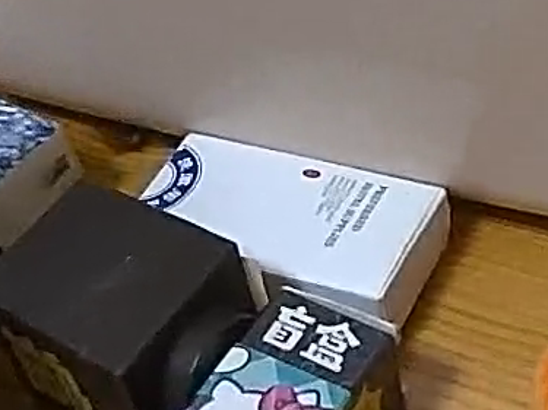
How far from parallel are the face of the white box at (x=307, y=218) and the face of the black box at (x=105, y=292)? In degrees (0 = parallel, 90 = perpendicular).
1°
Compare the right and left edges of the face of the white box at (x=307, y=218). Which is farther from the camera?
left
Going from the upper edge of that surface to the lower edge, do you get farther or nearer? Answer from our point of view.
nearer
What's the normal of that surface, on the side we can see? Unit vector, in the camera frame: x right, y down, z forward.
[-0.20, -0.72, -0.67]
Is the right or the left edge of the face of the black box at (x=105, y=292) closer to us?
right
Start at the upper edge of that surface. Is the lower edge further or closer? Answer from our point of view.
closer
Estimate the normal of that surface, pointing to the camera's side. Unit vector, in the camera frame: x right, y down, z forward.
[-0.21, -0.70, -0.68]
